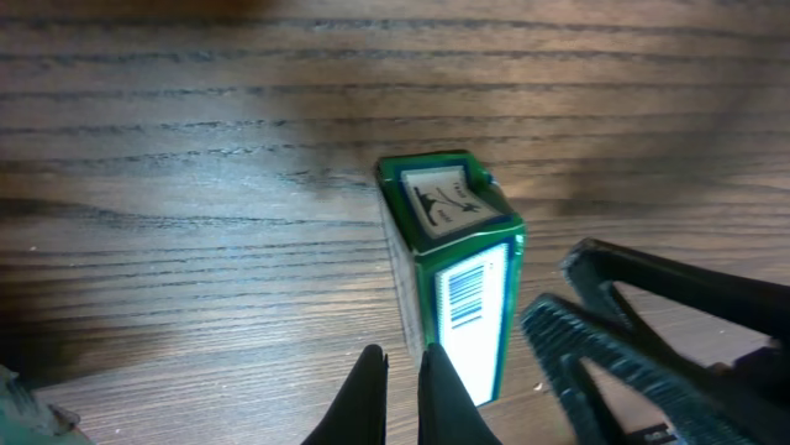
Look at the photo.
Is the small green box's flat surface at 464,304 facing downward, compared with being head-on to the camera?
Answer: Yes.
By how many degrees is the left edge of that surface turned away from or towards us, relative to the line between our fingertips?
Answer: Towards us by 18 degrees.
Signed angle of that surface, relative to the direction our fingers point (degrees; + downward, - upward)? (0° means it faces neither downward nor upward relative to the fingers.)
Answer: 11
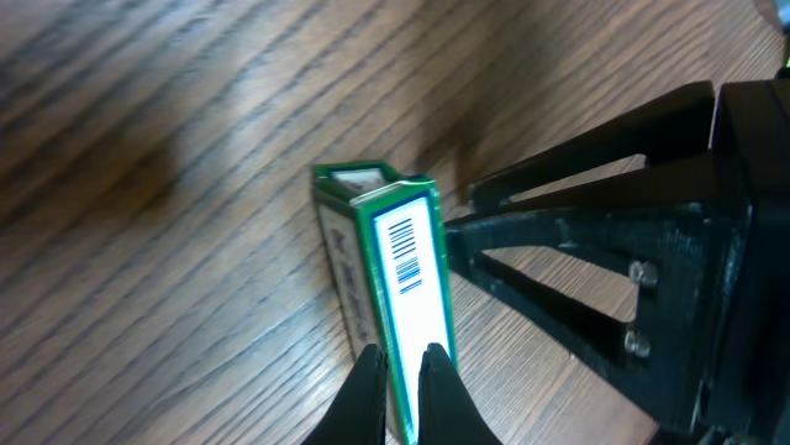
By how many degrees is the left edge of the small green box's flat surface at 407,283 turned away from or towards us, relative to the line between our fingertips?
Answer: Towards us by 32 degrees.
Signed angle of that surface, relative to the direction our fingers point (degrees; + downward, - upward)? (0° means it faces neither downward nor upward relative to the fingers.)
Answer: -12
